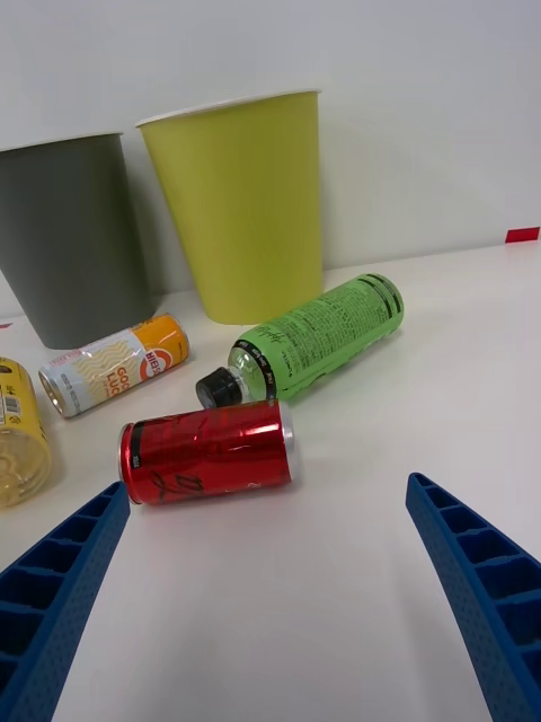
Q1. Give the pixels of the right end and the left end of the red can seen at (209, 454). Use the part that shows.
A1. (294, 439) and (119, 471)

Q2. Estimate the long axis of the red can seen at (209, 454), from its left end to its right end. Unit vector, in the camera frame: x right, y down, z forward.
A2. (0.98, -0.19, -0.01)

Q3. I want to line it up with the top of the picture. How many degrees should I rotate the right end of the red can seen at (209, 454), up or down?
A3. turn it 10° down

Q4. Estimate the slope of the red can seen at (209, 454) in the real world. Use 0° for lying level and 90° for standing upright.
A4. 0°

